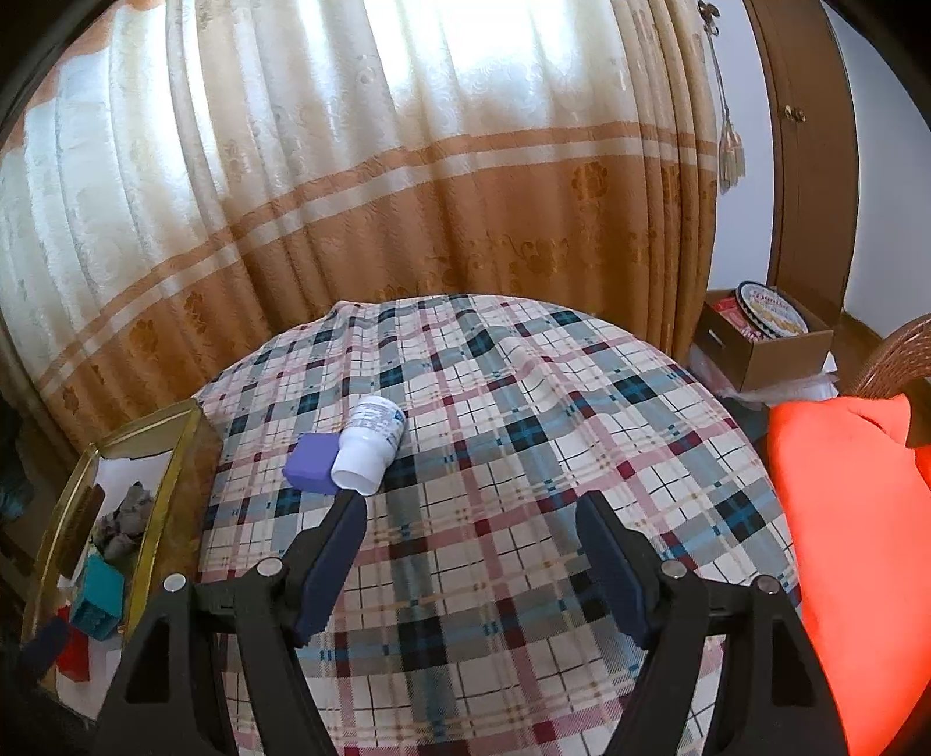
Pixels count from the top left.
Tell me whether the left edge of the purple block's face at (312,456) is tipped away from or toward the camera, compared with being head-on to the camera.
away
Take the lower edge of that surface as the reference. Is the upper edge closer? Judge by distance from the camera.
no
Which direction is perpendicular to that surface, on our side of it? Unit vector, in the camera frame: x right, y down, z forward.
(-0.21, -0.78, -0.58)
